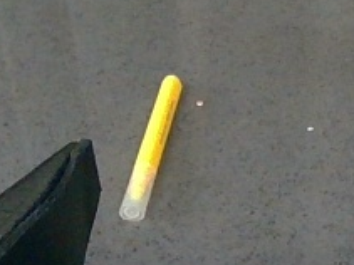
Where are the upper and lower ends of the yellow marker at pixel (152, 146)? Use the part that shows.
(175, 76) and (129, 220)

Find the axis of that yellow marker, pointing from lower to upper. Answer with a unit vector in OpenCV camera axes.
[0.19, -0.69, 0.69]

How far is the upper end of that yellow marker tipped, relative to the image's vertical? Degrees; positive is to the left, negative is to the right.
-18

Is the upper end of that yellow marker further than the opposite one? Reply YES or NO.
YES

